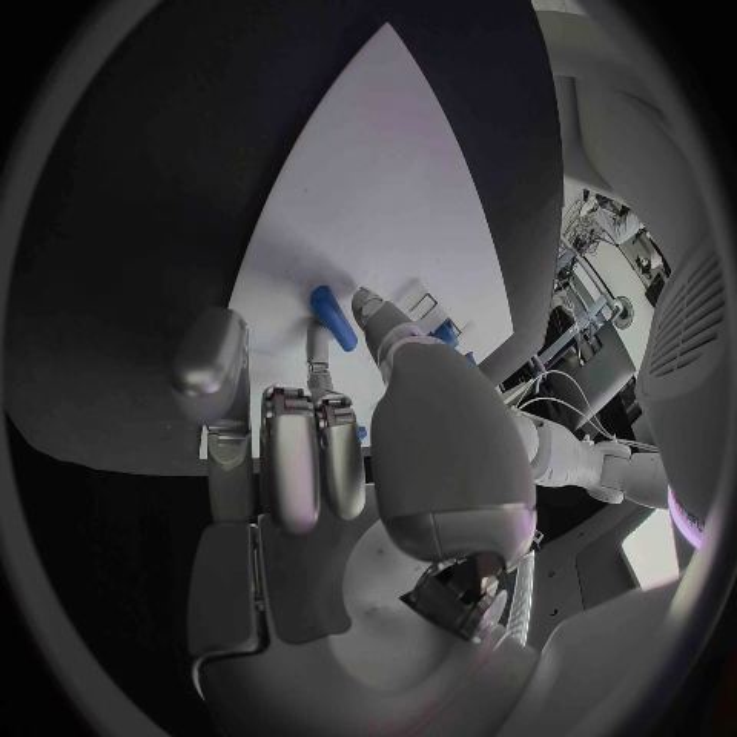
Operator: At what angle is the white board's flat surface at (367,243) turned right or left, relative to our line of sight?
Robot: right by 24°
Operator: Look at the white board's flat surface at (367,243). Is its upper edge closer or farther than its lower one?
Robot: closer
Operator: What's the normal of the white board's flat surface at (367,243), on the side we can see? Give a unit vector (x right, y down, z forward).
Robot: [0.35, 0.81, -0.48]
